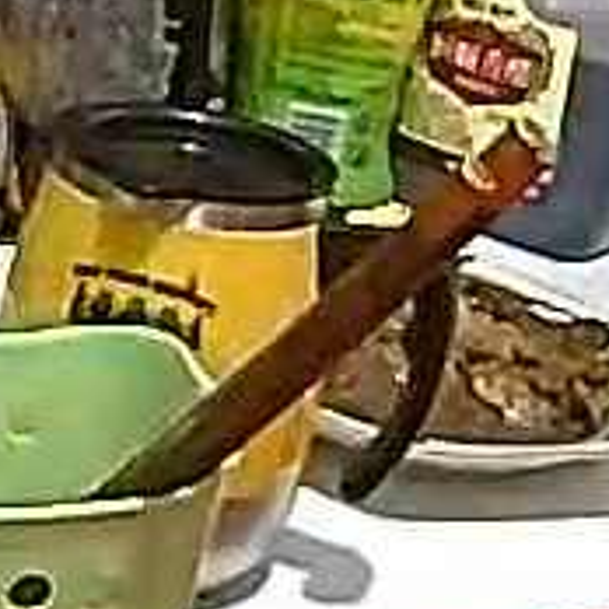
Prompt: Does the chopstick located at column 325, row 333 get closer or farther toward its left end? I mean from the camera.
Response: farther

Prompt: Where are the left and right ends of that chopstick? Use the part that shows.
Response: column 112, row 518 and column 531, row 142

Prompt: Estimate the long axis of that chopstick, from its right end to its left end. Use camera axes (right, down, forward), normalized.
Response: x=-0.62, y=0.55, z=0.56

